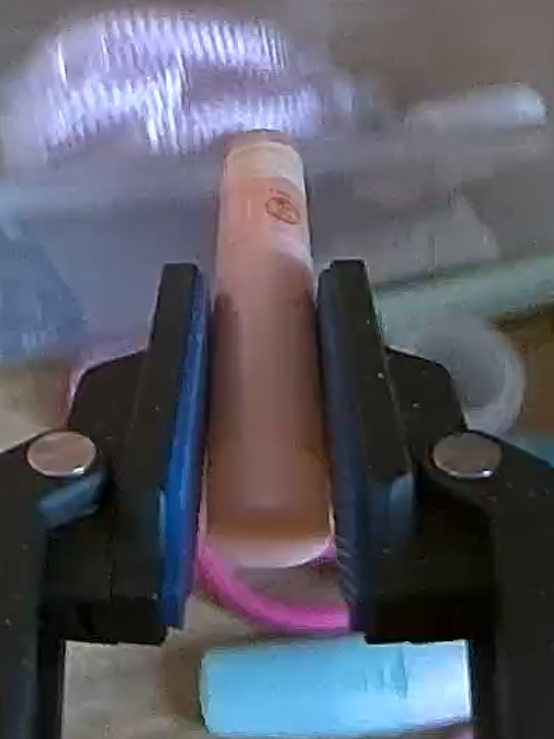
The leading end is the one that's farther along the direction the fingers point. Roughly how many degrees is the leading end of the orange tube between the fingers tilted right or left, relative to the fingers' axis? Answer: 0 degrees
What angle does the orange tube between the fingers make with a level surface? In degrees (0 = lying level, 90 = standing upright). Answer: 4 degrees
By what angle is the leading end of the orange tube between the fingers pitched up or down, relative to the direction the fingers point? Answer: 21 degrees up
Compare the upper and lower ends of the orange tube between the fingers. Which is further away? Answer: Upper
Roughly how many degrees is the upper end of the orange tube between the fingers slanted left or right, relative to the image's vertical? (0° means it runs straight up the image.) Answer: 0 degrees
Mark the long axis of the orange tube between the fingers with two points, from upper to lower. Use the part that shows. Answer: [265, 134] and [264, 568]
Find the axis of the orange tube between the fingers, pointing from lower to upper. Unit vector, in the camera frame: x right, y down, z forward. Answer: (-0.01, -0.82, 0.57)
